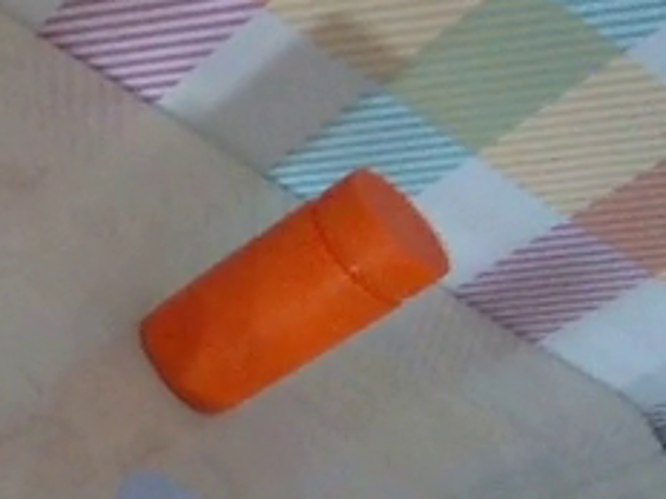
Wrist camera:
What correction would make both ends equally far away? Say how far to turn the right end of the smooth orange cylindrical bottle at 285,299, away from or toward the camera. Turn it 22° away from the camera
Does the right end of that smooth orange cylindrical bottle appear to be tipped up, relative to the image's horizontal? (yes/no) Yes
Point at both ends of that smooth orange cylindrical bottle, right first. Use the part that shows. 417,212 and 164,380
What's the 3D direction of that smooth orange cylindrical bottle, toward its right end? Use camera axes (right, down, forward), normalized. [0.75, -0.57, -0.33]
